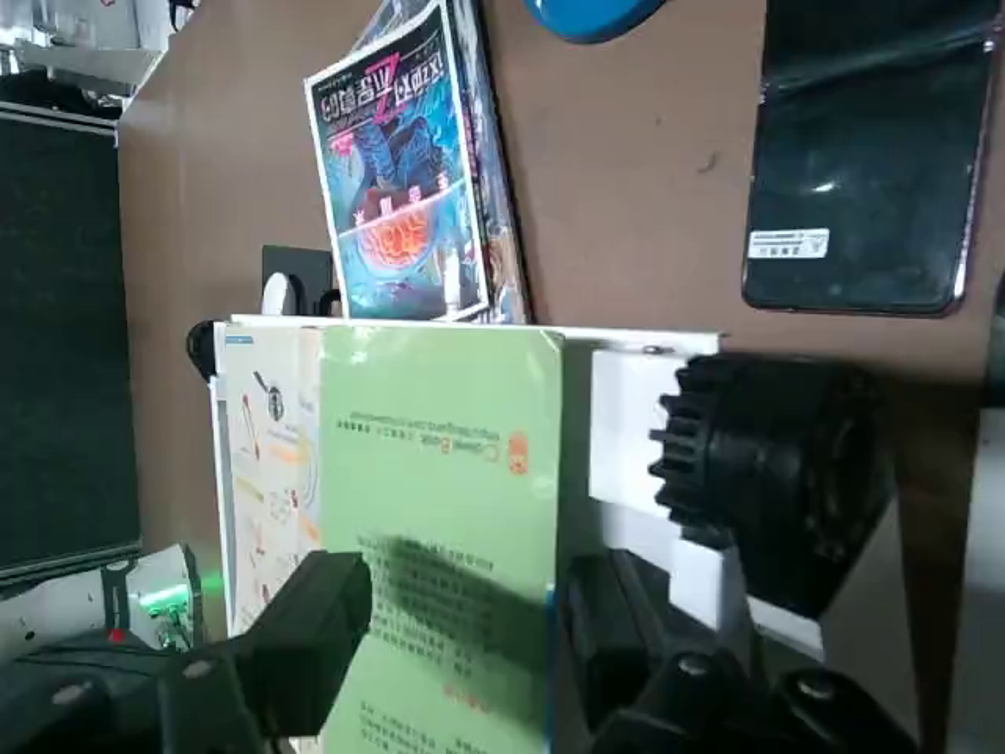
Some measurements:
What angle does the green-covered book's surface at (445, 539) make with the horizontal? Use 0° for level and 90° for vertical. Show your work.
Normal (right, down, forward): (-0.59, 0.04, -0.81)
Up: (-0.78, 0.06, -0.62)
Result: 15°

